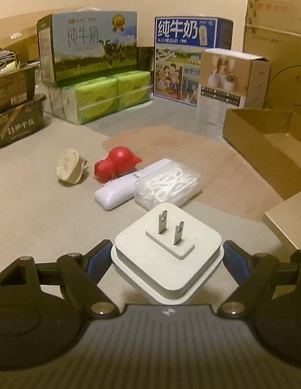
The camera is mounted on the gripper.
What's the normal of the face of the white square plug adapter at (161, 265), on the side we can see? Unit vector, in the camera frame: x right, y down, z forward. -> [-0.01, -0.71, -0.70]
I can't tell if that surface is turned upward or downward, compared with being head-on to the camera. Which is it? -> Up.
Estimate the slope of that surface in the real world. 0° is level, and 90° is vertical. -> 4°.
